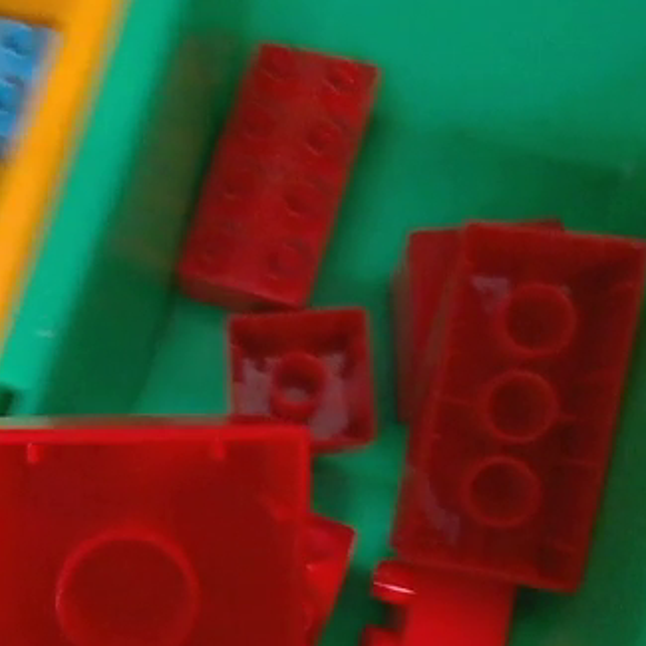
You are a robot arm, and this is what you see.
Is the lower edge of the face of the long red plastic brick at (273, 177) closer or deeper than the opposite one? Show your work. Normal (right, down, forward): [0.13, -0.24, -0.96]
Result: closer
